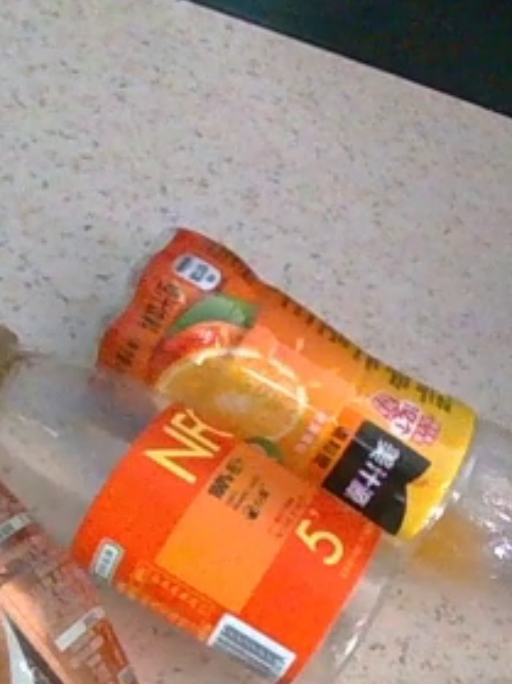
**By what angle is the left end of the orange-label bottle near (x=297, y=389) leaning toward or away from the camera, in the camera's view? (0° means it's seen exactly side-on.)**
6 degrees toward the camera

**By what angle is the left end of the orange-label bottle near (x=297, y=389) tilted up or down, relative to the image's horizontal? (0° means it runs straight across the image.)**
34 degrees up

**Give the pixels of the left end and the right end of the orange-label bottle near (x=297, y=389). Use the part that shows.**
(x=137, y=280) and (x=450, y=493)

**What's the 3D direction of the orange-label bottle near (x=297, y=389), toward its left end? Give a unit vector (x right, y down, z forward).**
(-0.82, -0.57, -0.03)

